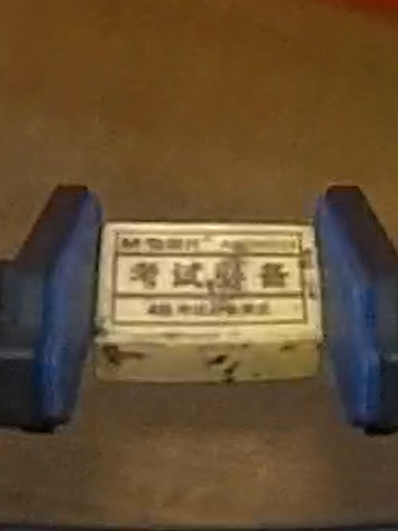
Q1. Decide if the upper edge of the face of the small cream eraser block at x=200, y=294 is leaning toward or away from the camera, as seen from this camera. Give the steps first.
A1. Normal (right, down, forward): (0.05, -0.66, -0.75)
Result: Away from the camera

